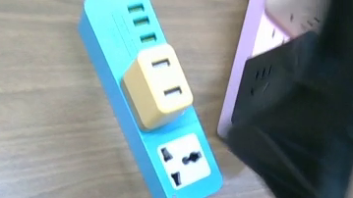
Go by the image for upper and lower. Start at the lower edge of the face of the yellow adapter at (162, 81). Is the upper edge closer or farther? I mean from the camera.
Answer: farther
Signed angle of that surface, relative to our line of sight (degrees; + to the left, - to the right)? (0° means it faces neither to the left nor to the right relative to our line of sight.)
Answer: -18
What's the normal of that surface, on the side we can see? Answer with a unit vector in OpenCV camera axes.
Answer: (0.32, -0.31, -0.89)
